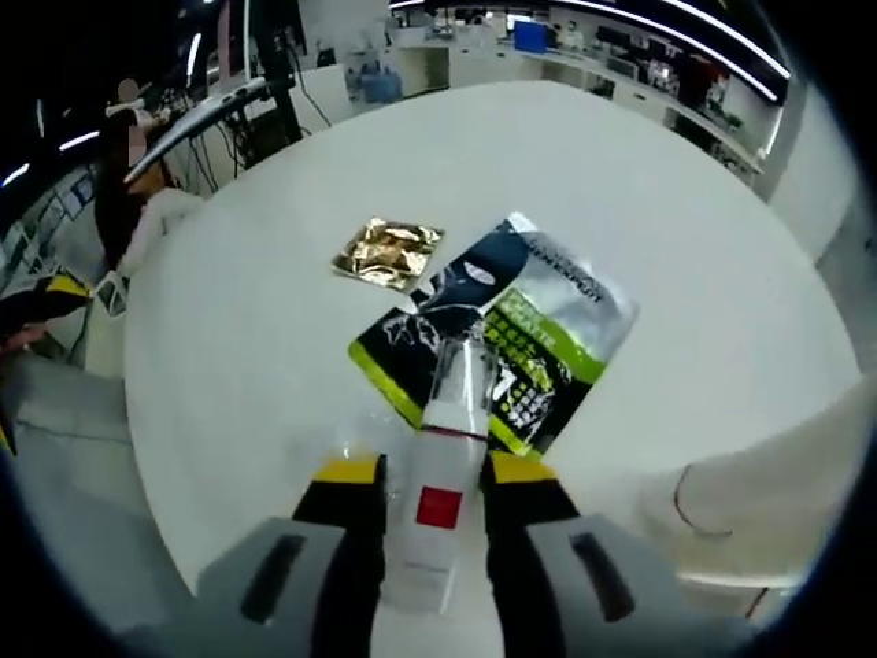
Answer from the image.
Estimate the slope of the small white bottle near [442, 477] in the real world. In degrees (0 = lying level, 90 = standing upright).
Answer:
1°.
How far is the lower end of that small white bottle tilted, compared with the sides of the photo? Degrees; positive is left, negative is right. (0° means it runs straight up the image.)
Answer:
14
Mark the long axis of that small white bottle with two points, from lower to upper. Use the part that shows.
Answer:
[405, 609] and [472, 338]
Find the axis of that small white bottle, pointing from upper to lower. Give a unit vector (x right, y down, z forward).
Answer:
(-0.22, 0.84, -0.50)
